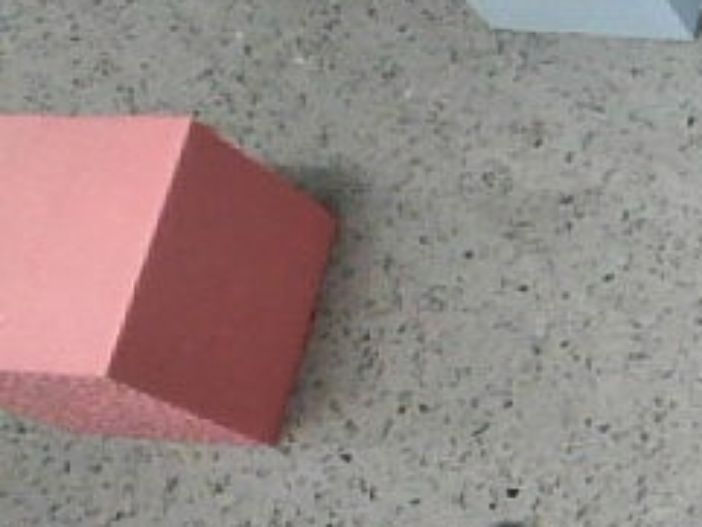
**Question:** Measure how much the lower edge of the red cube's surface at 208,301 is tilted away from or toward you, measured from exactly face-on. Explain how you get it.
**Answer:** Normal (right, down, forward): x=0.82, y=0.05, z=-0.58
Result: 5° away

